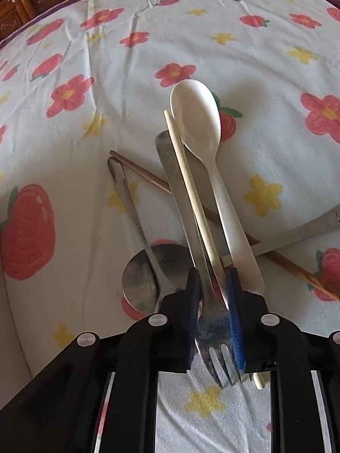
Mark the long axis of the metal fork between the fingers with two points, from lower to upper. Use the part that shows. (231,384) and (167,130)
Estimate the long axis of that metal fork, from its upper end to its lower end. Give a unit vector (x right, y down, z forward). (0.21, 0.95, -0.25)
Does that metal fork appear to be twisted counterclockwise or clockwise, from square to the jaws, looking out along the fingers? counterclockwise
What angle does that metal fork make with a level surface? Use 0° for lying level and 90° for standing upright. 0°
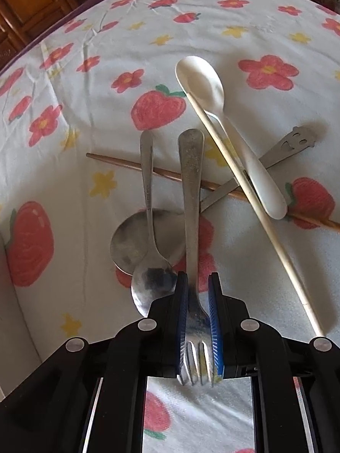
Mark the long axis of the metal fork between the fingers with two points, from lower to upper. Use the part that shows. (199,384) and (188,129)
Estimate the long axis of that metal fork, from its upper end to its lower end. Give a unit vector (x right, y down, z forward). (0.02, 0.98, -0.20)
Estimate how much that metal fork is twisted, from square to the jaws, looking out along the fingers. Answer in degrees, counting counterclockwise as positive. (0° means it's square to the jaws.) 3
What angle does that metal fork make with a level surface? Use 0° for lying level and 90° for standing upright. 3°
